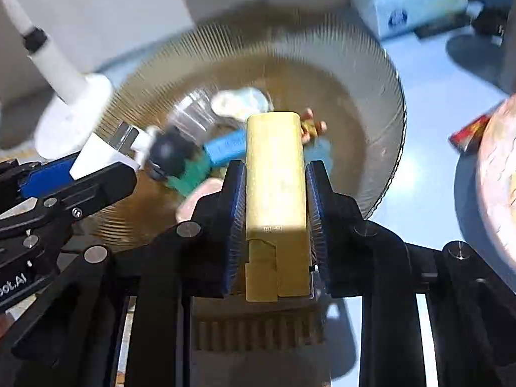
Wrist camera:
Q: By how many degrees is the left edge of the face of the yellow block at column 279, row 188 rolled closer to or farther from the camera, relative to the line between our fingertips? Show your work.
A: Normal (right, down, forward): x=-0.06, y=-0.39, z=-0.92
Line between the fingertips: x=1.00, y=0.01, z=-0.04
Result: 1 degree farther
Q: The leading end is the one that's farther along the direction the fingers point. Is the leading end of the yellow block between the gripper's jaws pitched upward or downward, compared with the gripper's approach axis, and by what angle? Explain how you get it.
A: Ends: upper column 268, row 112; lower column 284, row 300
Axis, lower to upper (right, down, forward): x=-0.05, y=-0.93, z=0.37
Fingers: x=0.04, y=-0.56, z=0.83
Result: 35 degrees up
